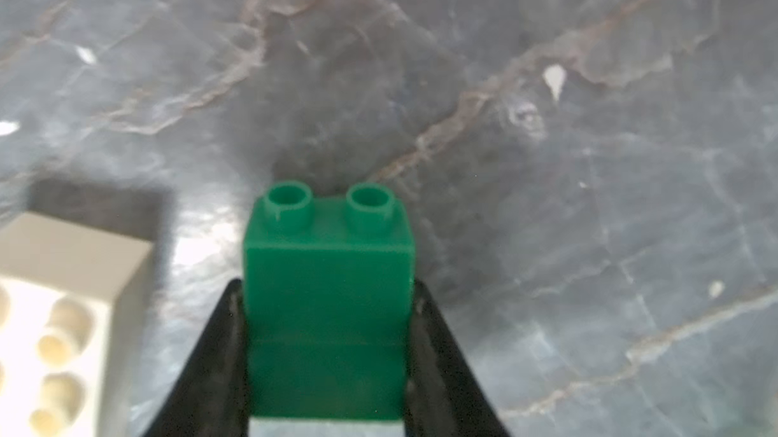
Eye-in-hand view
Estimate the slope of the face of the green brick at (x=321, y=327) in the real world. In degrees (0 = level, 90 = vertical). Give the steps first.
Normal (right, down, forward): (0.10, 0.44, -0.89)
Up: (0.07, 0.51, -0.86)
Result: 5 degrees.

